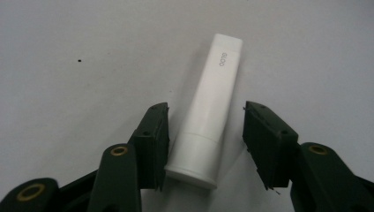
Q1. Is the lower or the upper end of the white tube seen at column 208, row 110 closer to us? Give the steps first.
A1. Ends: lower column 185, row 182; upper column 230, row 37
Axis, upper to lower (right, down, forward): (-0.31, 0.83, -0.46)
Result: Lower

